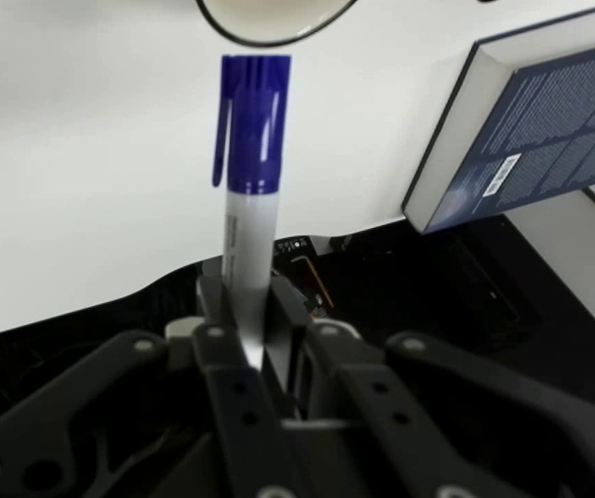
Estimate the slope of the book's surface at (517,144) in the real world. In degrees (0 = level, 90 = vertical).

0 deg.

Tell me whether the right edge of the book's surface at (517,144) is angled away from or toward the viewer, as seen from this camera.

Away.

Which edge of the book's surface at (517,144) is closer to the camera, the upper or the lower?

Upper.

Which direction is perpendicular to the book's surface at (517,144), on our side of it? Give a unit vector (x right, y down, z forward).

x=0.41, y=0.77, z=-0.49

